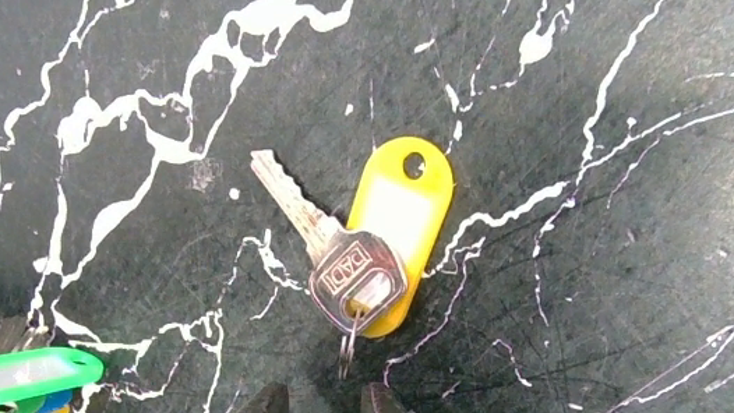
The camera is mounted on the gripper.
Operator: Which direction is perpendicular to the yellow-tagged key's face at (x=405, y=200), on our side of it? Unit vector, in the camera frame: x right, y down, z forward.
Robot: [-0.38, 0.01, -0.92]
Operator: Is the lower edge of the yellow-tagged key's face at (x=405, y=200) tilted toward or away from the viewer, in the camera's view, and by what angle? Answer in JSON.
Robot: {"direction": "none", "degrees": 0}
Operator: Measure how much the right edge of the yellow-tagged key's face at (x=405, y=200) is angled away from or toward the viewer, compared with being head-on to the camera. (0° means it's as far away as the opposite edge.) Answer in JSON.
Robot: {"direction": "toward", "degrees": 19}
